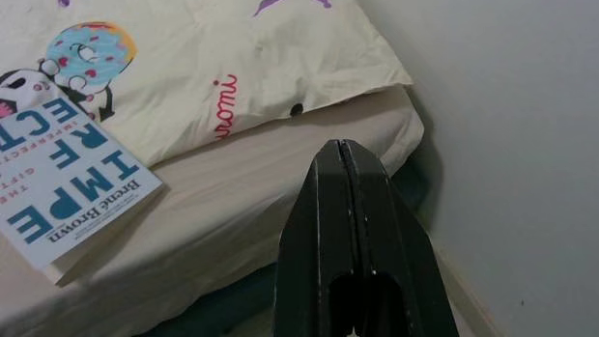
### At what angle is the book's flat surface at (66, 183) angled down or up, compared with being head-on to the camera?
33 degrees up

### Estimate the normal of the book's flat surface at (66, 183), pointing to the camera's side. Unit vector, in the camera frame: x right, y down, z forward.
x=0.20, y=-0.55, z=-0.81

